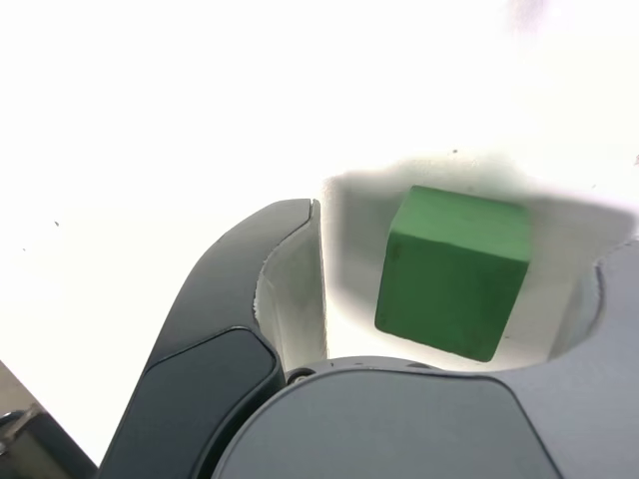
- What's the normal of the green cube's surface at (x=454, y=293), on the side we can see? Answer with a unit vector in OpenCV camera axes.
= [-0.40, 0.43, -0.81]
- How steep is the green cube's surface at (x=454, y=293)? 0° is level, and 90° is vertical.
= 2 deg
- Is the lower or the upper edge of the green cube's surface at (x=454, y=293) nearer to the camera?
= the upper edge
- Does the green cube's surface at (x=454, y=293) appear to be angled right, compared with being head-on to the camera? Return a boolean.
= false
